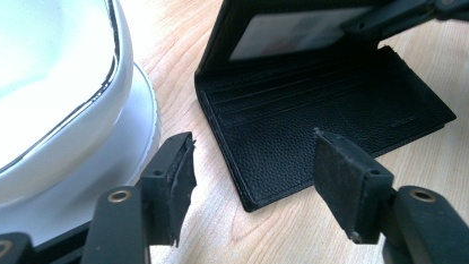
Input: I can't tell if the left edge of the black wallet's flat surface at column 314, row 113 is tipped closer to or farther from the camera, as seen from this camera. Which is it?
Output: closer to the camera
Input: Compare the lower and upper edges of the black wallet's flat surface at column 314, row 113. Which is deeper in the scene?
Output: the upper edge
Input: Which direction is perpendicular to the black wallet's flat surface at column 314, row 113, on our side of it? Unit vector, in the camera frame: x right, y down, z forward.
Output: [0.16, -0.44, -0.88]
